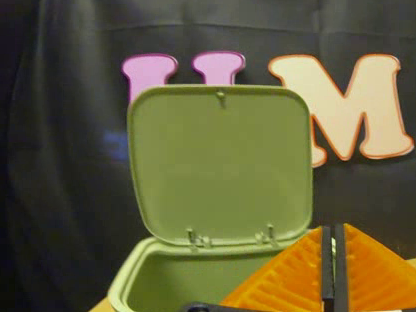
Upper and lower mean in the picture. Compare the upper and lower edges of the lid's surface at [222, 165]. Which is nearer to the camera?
the upper edge
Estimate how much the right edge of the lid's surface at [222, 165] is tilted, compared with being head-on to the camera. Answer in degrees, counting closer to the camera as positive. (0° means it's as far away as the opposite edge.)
-7
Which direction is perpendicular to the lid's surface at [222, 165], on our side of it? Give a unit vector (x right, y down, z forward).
x=0.07, y=0.13, z=-0.99
